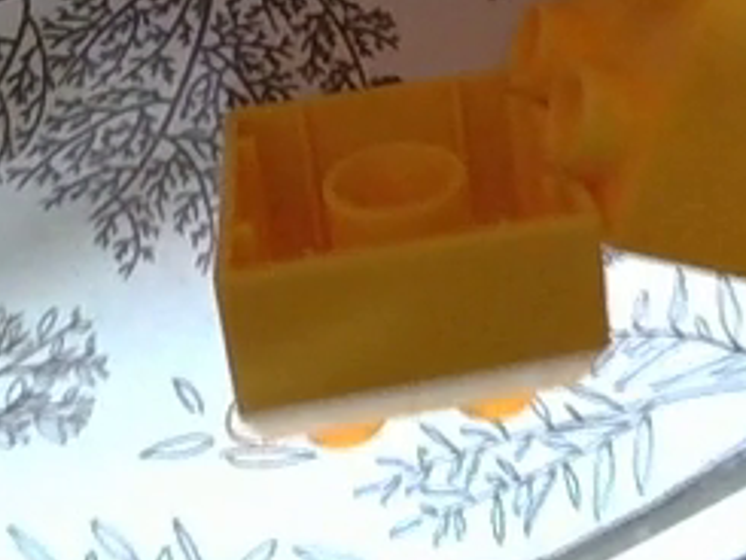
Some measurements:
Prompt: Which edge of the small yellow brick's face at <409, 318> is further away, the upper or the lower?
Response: Lower.

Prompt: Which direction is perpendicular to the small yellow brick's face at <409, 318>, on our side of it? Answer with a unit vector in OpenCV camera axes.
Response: x=0.06, y=0.47, z=-0.88

